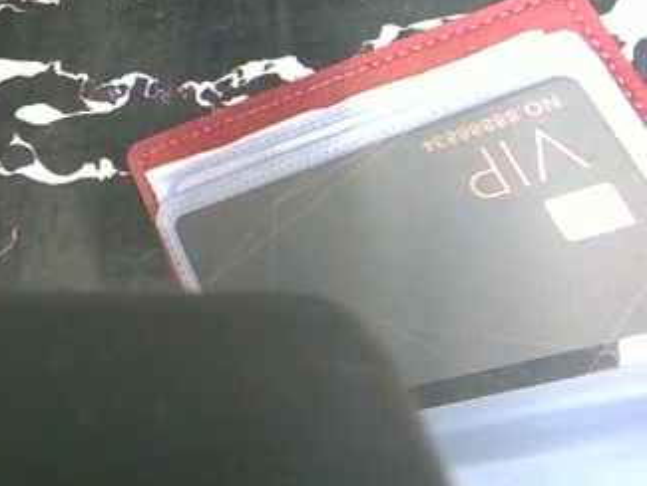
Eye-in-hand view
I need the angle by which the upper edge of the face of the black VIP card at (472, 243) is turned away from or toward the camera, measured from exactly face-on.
2 degrees away.

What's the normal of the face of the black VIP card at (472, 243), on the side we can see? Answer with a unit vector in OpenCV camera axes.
x=-0.13, y=-0.03, z=-0.99

